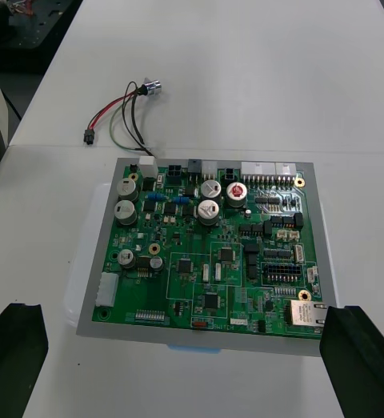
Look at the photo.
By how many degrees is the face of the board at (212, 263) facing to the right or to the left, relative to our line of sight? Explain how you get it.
Normal (right, down, forward): (-0.07, -0.41, -0.91)
Result: 1° left
